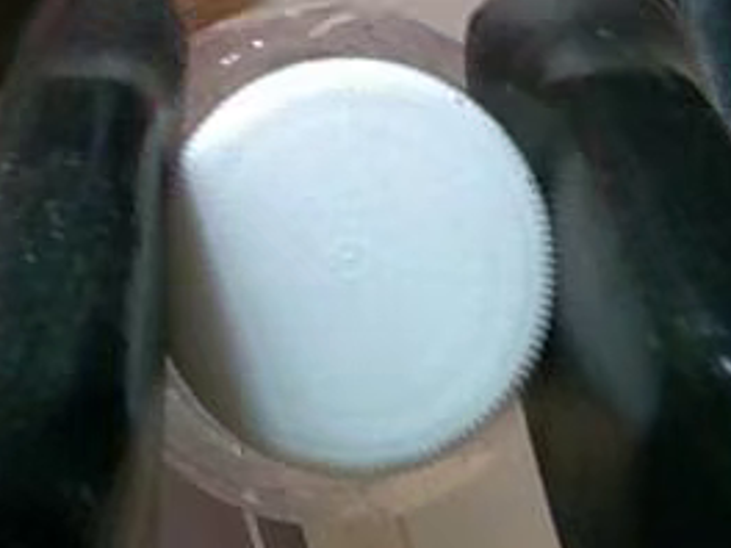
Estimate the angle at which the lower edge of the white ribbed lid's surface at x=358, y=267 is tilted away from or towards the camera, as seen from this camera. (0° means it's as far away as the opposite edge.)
away from the camera by 6°
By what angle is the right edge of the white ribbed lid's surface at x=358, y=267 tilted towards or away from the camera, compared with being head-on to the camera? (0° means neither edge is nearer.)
towards the camera by 1°
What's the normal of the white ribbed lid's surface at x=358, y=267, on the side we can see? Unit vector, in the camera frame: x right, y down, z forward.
[-0.02, 0.10, -0.99]
